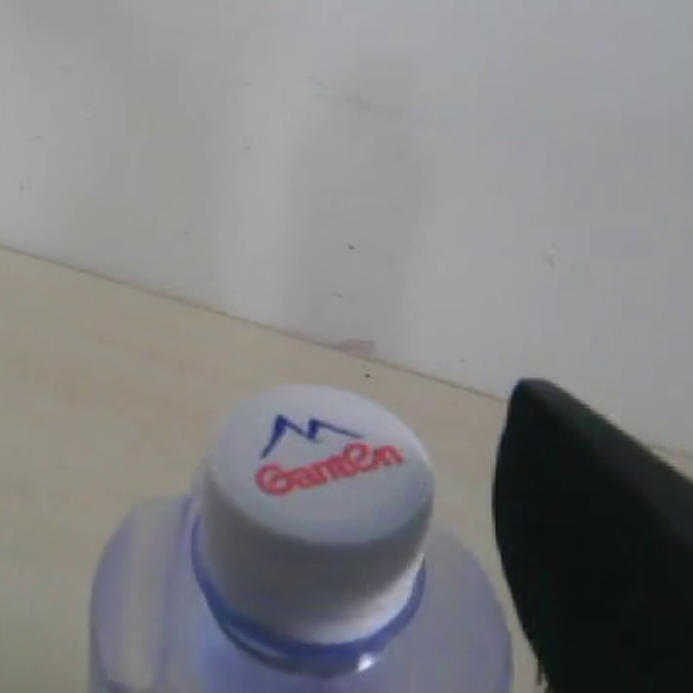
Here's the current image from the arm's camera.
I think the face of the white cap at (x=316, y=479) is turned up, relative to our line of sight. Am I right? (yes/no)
Yes.
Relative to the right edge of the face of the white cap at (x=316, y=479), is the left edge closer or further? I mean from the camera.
Closer.
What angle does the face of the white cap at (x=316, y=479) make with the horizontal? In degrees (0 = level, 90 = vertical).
2°.
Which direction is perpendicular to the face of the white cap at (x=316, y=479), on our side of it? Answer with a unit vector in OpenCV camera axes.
(0.12, -0.80, -0.58)
